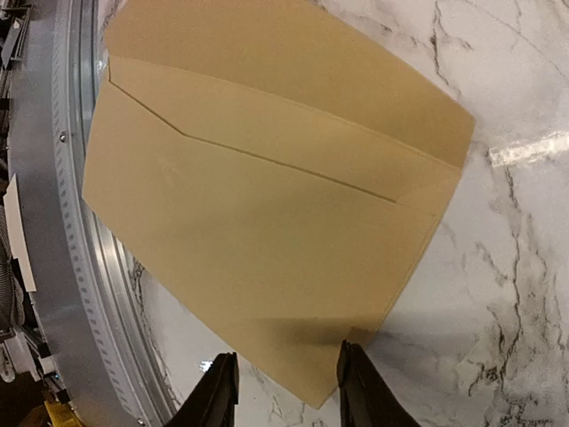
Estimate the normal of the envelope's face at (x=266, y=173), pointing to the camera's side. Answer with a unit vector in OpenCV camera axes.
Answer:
x=-0.52, y=0.12, z=-0.84
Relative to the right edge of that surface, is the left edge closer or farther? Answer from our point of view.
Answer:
Farther.
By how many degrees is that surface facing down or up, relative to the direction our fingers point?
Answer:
Up by 18 degrees.
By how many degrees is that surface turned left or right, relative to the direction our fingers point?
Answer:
Left by 34 degrees.
